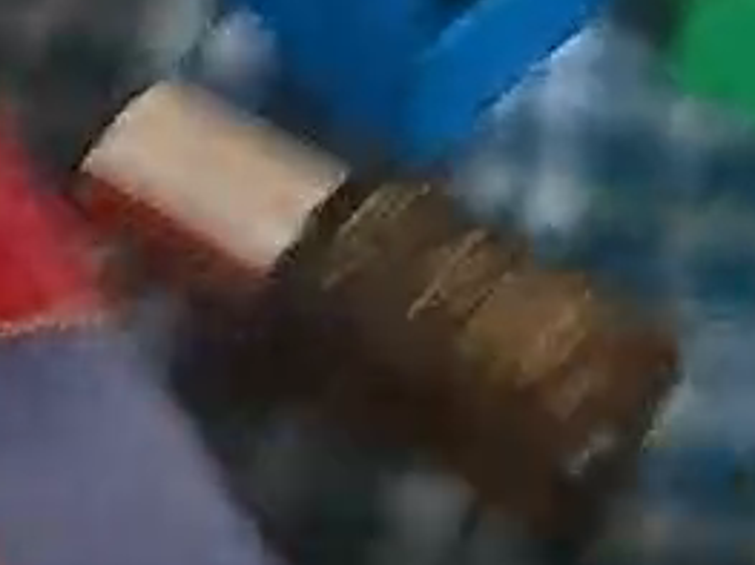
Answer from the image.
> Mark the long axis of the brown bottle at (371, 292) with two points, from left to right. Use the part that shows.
(101, 133) and (636, 455)
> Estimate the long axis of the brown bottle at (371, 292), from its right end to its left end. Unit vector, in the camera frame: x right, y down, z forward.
(-0.83, -0.48, 0.29)
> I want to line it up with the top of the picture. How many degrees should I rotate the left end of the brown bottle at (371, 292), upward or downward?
Turn it 31 degrees downward
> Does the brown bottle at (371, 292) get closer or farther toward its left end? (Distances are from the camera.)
Farther
